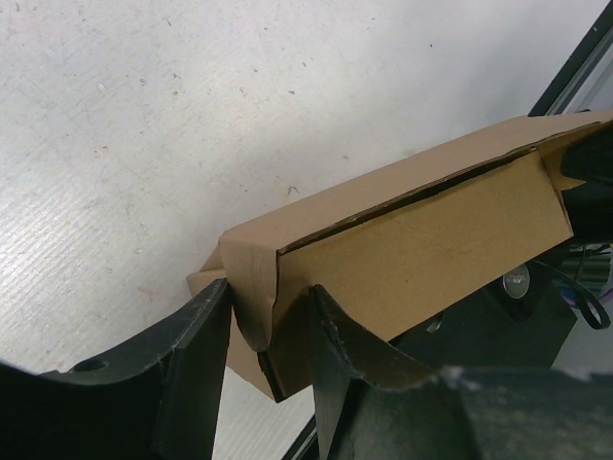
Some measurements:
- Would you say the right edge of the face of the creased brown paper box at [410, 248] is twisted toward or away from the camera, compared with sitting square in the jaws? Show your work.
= Normal (right, down, forward): (0.47, -0.02, -0.88)
Line between the fingertips: (1.00, 0.01, 0.05)
Result: Away.
